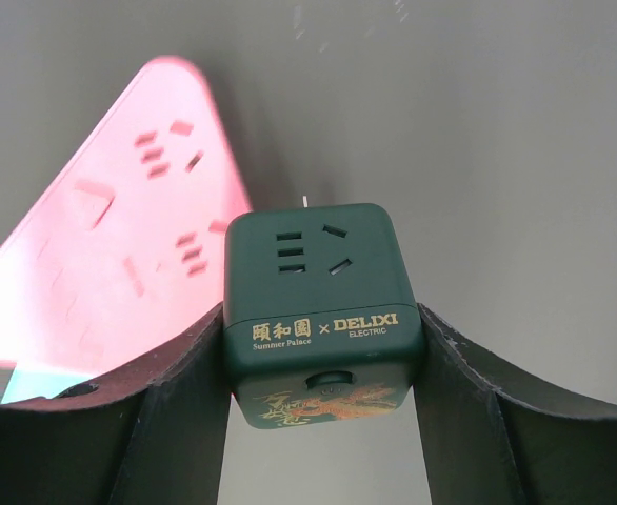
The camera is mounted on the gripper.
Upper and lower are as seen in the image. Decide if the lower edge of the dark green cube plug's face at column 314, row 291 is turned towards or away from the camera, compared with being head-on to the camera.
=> towards
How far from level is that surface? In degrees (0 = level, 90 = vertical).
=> 47 degrees
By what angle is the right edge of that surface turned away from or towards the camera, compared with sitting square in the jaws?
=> away by 2 degrees
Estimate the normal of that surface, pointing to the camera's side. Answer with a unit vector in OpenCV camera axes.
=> [-0.01, -0.61, -0.79]
